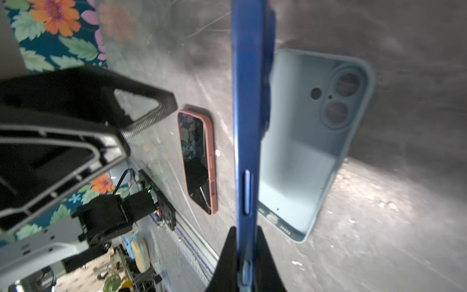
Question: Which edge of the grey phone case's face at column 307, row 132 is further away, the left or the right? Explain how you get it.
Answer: Normal (right, down, forward): [-0.70, 0.28, -0.66]
Result: left

